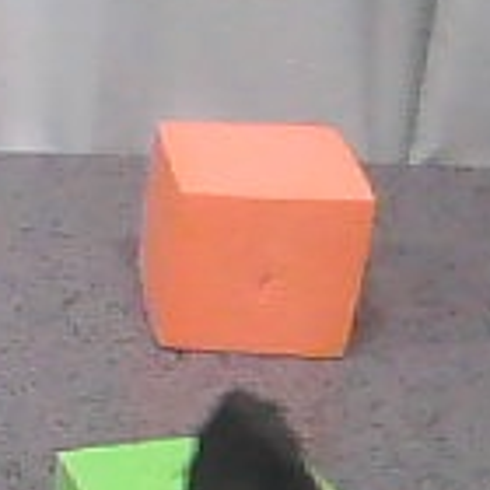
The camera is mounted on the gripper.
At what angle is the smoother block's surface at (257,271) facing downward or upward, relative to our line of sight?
30 deg down
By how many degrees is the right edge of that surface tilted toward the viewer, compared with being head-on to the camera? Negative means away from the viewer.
-8
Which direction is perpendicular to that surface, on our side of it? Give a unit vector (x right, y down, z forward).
x=0.11, y=0.49, z=-0.87
